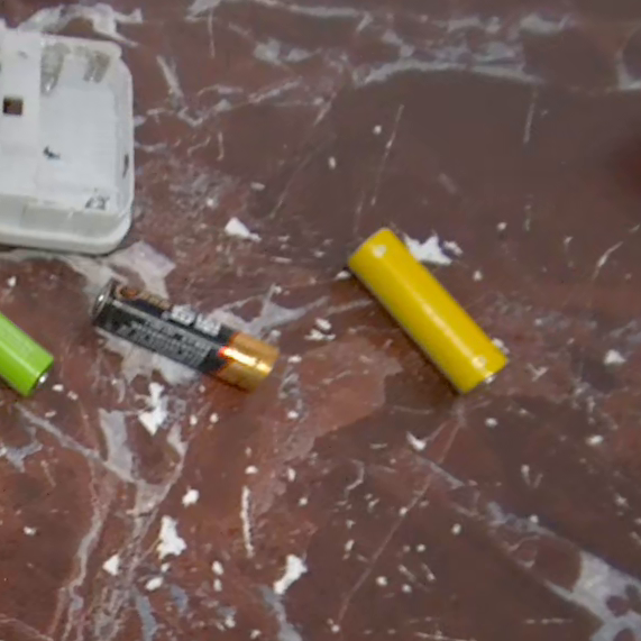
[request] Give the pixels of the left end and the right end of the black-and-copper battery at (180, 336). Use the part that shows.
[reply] (94, 301) and (272, 372)
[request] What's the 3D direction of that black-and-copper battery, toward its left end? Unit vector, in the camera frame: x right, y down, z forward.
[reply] x=-0.86, y=-0.42, z=-0.30
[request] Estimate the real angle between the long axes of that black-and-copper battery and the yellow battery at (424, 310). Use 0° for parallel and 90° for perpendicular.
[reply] 36 degrees
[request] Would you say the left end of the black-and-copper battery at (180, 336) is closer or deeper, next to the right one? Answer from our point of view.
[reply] Closer
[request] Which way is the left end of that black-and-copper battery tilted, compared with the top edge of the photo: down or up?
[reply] Up
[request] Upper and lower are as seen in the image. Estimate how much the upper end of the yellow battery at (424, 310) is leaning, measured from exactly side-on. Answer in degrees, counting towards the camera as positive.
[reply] -6
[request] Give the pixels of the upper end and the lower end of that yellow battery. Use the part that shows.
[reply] (366, 240) and (485, 381)
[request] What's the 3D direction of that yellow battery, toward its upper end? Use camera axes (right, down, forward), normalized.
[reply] x=-0.62, y=-0.77, z=0.15
